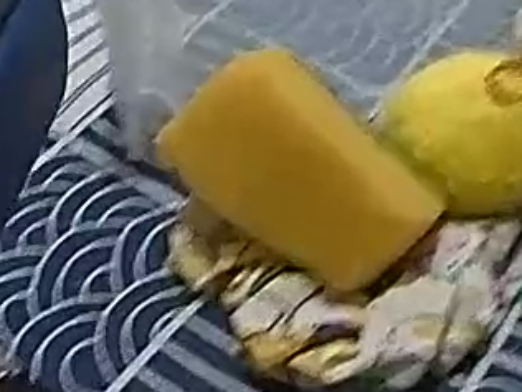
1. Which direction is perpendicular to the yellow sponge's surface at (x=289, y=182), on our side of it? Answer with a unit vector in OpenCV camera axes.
[-0.40, 0.18, -0.90]
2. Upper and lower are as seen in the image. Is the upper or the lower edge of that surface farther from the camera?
lower
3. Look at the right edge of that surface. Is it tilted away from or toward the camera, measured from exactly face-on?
toward
